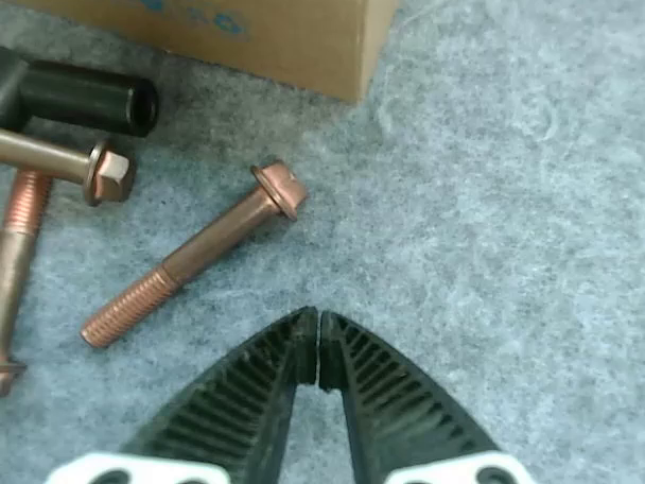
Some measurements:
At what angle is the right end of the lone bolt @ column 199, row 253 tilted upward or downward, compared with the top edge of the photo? 37 degrees up.
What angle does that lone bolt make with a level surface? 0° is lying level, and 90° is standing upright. 4 degrees.
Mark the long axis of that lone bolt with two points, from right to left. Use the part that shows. column 297, row 178 and column 85, row 341
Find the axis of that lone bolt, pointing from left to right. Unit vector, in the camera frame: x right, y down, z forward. x=0.79, y=-0.62, z=-0.01
